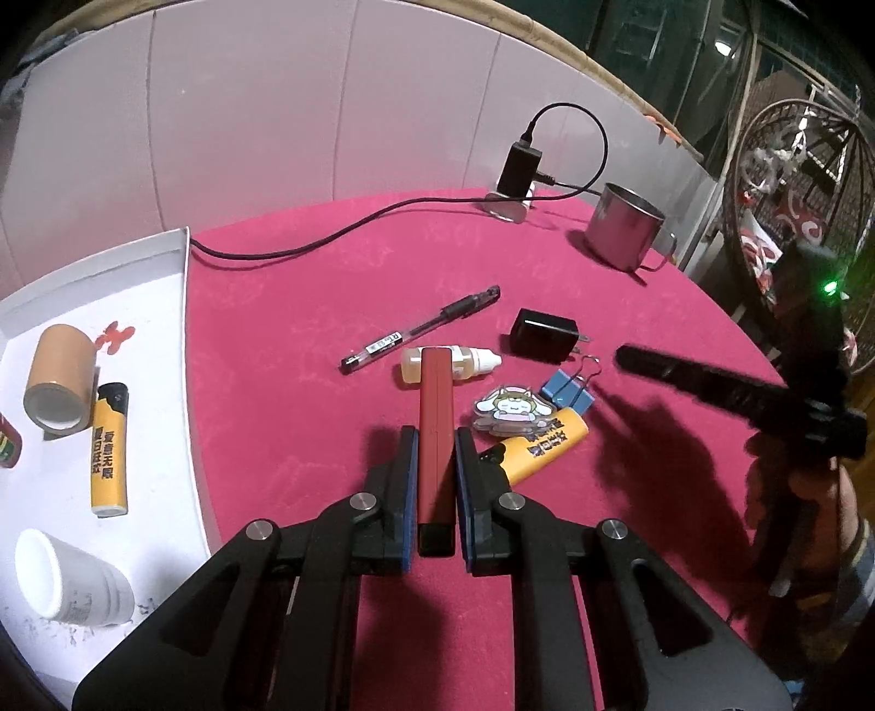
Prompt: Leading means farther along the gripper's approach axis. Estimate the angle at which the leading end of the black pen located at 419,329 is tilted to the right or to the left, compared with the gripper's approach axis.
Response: To the right by 49°.

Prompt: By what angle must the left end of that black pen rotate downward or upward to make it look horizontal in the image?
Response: Turn it upward by 26°.

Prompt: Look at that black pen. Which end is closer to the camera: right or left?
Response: The left end.

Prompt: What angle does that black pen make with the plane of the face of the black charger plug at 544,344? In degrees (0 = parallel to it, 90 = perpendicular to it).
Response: 49°.

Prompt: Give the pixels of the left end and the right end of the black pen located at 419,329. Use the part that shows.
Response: 339,369 and 501,290

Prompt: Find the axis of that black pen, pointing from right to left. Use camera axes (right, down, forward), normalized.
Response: (-0.72, 0.41, -0.56)

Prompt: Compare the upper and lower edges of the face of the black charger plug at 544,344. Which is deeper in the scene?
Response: The lower edge.

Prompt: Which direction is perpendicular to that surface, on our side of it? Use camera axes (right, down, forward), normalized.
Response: (-0.09, 0.68, -0.73)

